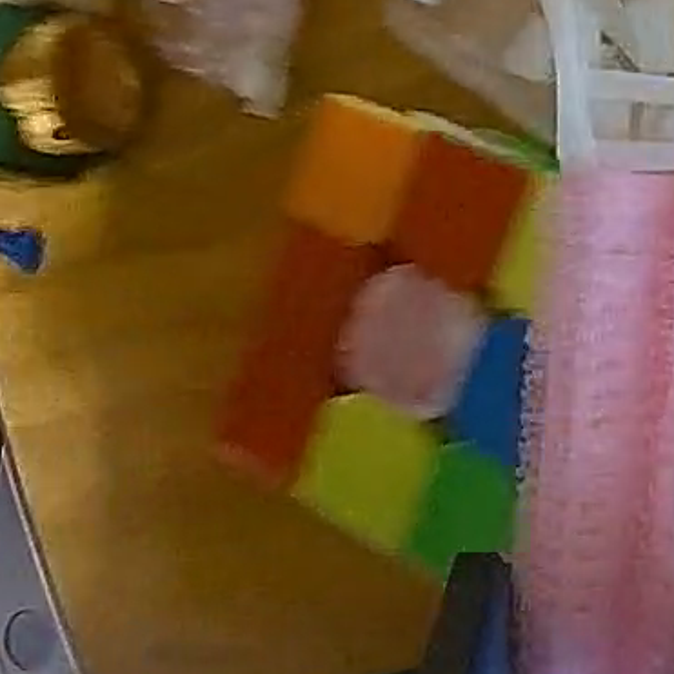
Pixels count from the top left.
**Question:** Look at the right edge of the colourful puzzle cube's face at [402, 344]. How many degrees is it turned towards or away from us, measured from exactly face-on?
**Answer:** Towards us by 32 degrees.

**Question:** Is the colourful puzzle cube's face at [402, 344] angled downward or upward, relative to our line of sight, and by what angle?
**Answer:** Upward by 3 degrees.

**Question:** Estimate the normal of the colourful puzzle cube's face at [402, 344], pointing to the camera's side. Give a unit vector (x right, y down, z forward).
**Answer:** [-0.58, -0.05, -0.81]

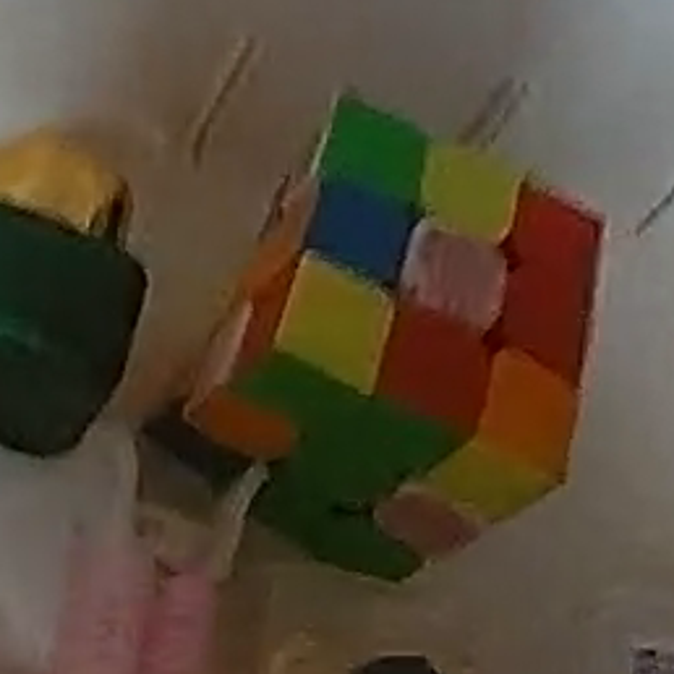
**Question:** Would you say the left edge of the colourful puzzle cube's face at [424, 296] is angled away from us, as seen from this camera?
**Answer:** No.

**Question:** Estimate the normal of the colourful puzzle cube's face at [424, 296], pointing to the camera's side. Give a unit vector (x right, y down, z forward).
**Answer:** [0.43, -0.43, -0.79]

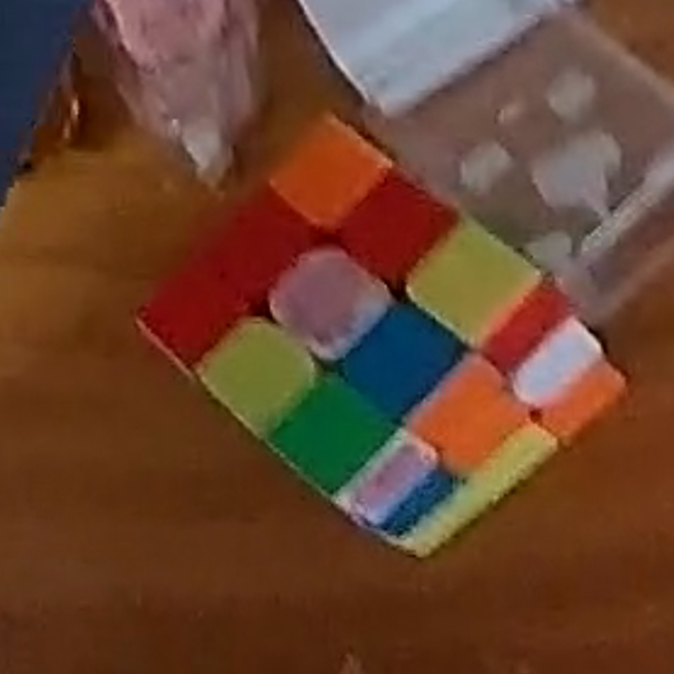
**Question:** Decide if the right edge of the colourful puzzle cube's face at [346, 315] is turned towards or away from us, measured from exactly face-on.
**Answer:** Towards us.

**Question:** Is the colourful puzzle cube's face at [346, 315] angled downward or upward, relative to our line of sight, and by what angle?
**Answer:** Upward by 19 degrees.

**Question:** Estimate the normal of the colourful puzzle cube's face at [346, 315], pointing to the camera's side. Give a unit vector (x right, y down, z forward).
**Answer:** [-0.40, -0.29, -0.87]

